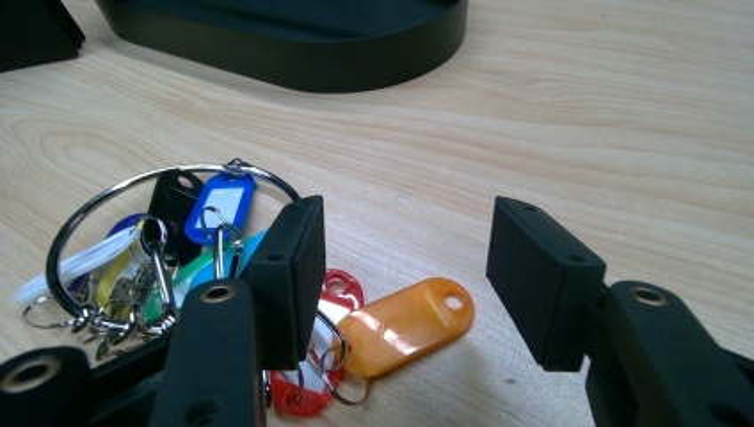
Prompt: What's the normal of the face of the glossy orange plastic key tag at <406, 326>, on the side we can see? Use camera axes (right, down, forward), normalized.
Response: x=0.03, y=-0.63, z=-0.78

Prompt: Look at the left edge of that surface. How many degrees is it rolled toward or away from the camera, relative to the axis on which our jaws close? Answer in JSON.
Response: {"direction": "toward", "degrees": 1}

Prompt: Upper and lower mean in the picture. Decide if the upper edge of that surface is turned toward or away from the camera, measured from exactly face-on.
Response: away

